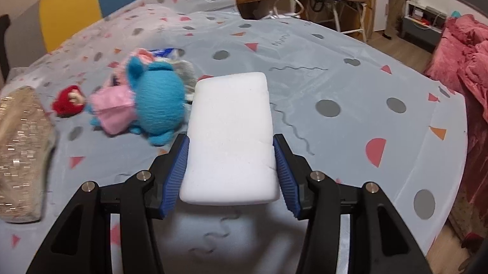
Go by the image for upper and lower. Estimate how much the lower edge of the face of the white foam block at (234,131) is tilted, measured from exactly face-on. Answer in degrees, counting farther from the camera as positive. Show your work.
Normal (right, down, forward): [-0.10, -0.49, -0.87]
Result: -31

